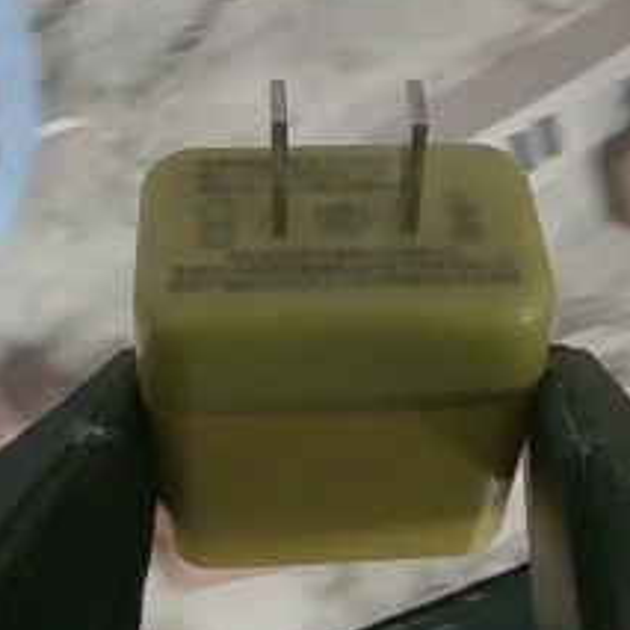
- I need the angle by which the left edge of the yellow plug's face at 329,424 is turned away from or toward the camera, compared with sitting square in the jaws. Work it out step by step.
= Normal (right, down, forward): [0.07, 0.71, -0.70]
Line between the fingertips: [1.00, 0.00, -0.06]
Result: toward by 6 degrees
